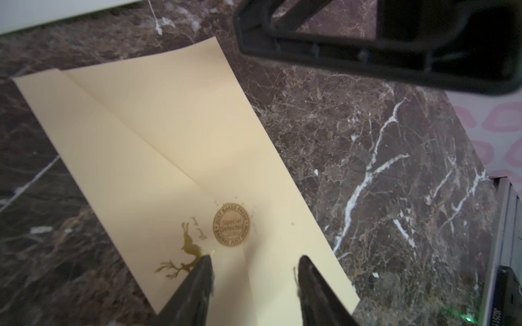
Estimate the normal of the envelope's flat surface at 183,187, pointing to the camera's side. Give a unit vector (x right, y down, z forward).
[0.46, -0.22, -0.86]
